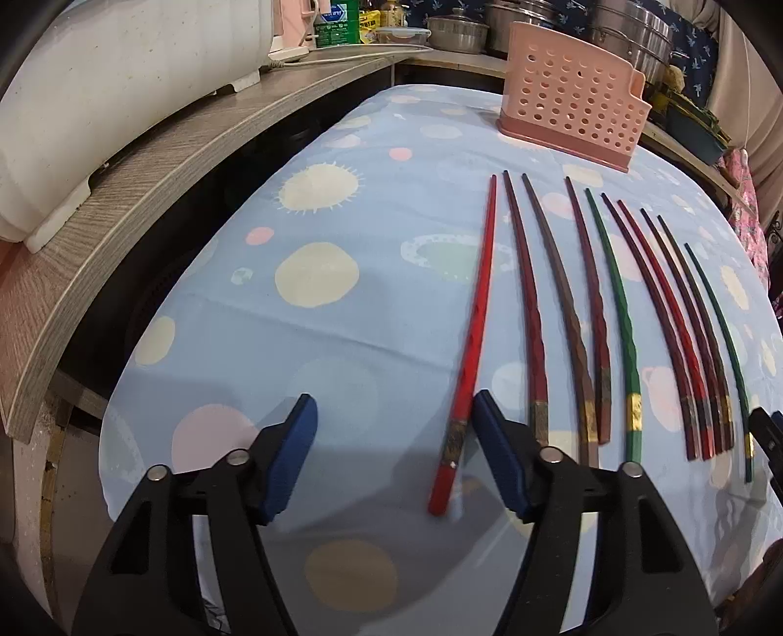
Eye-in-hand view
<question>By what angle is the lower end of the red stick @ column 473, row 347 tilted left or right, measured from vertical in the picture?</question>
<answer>Left by 10 degrees</answer>
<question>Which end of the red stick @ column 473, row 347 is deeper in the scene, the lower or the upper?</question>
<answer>The upper end</answer>
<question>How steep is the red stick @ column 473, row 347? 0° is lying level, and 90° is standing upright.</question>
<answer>0 degrees</answer>
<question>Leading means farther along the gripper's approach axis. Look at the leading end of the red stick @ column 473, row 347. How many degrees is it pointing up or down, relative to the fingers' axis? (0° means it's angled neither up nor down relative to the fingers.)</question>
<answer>Up by 42 degrees</answer>
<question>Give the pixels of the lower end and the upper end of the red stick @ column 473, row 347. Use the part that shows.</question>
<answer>column 434, row 515 and column 493, row 174</answer>
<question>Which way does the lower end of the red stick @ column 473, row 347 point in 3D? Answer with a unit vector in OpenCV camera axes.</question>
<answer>[-0.28, 0.81, -0.52]</answer>
